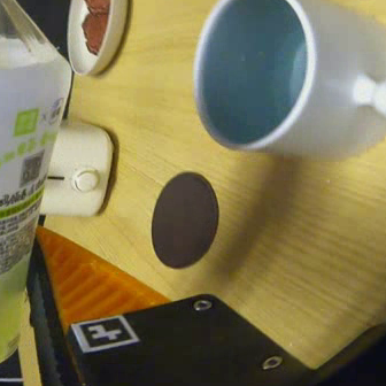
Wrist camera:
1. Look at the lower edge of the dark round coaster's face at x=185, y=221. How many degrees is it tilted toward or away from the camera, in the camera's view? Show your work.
Normal (right, down, forward): x=-0.70, y=0.01, z=-0.71
Result: 3° away
